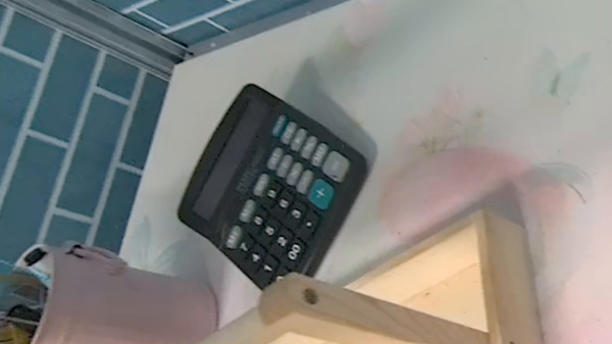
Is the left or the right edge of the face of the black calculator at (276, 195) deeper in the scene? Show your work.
Normal (right, down, forward): (-0.72, -0.26, -0.64)
Result: left
